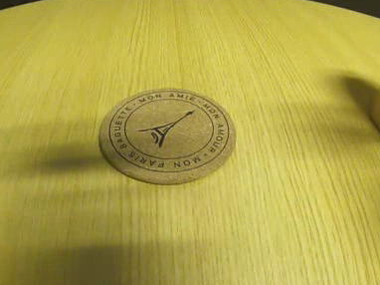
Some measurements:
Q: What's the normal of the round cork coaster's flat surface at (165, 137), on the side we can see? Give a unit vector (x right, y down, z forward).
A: [0.06, -0.66, -0.75]
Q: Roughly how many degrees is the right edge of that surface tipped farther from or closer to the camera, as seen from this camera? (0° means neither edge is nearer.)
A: 0°
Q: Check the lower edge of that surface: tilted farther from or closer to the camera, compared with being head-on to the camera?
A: closer
